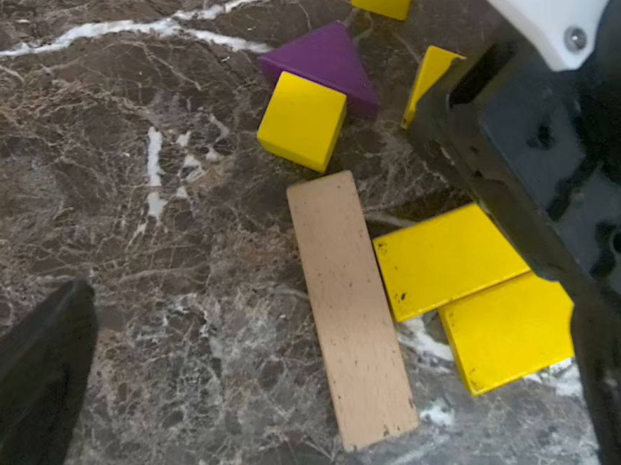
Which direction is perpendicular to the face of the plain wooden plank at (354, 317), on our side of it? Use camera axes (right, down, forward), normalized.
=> x=-0.05, y=-0.04, z=-1.00
